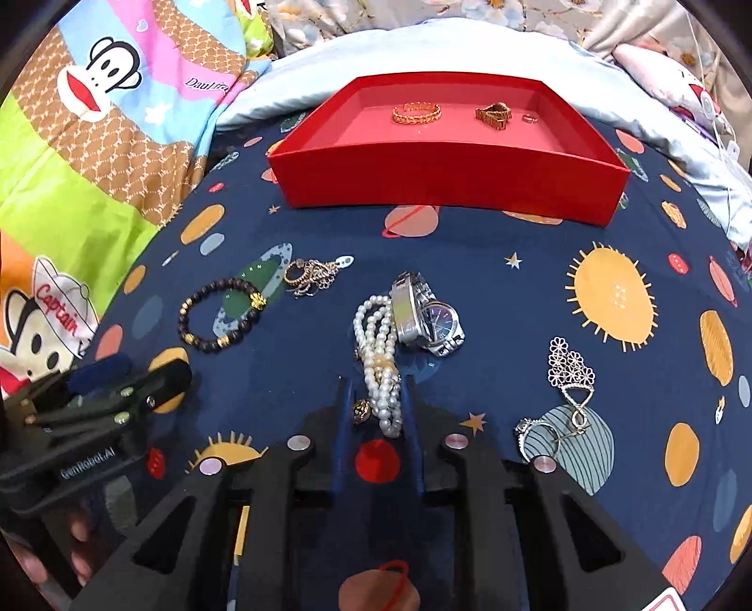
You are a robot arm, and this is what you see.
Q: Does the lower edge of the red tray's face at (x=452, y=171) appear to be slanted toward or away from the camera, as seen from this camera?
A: Away from the camera.
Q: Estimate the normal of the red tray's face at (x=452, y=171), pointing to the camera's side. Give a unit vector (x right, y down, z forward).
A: [-0.20, 0.85, -0.48]
